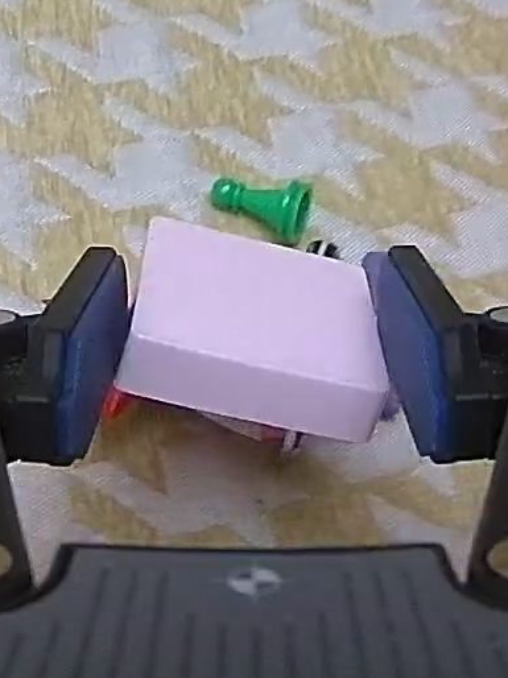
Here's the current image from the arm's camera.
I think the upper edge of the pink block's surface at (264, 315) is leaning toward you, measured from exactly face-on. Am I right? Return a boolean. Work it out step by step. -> Normal (right, down, forward): (0.26, -0.61, -0.75)
Result: false
